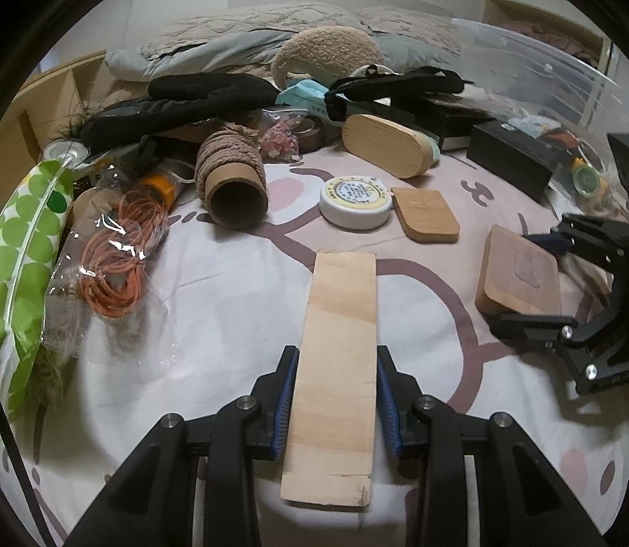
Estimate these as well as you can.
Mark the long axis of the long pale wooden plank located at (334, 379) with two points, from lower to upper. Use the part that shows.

(321, 504) and (346, 250)

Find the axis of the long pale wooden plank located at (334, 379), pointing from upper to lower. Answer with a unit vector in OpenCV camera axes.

x=-0.14, y=0.76, z=-0.63

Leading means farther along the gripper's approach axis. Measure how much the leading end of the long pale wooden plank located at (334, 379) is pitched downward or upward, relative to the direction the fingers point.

38 degrees up

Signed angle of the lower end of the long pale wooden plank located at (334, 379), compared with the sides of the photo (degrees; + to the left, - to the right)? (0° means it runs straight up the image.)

6

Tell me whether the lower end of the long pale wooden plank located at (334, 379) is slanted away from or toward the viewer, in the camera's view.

toward

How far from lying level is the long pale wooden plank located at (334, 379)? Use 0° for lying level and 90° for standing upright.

0 degrees

